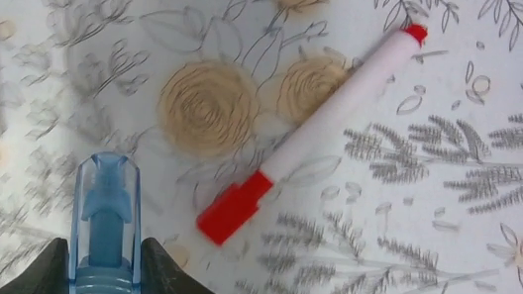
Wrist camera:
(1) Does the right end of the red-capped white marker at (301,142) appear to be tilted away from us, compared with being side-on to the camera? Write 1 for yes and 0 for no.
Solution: 1
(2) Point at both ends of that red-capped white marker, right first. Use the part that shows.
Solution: (423,27) and (204,234)
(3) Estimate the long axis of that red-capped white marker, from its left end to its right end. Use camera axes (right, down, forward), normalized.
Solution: x=0.70, y=-0.71, z=0.08
